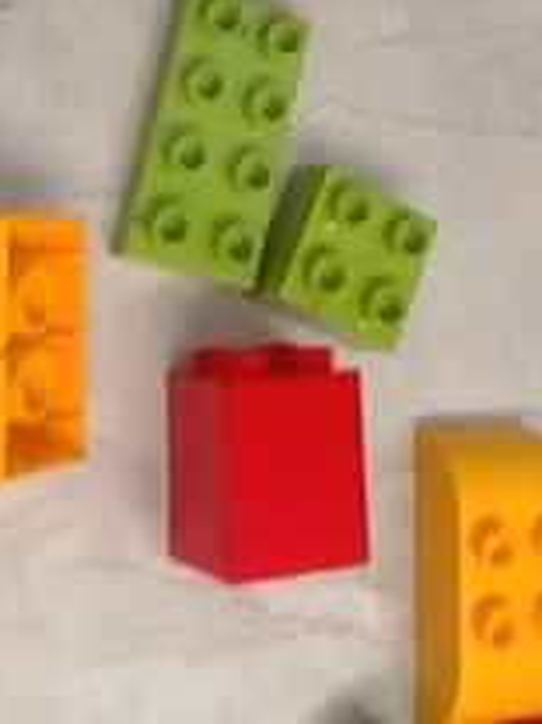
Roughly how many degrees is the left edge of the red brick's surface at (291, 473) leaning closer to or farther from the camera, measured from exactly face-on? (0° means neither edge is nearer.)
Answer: 26° closer
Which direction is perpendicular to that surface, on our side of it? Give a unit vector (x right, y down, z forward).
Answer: [0.42, 0.05, -0.90]
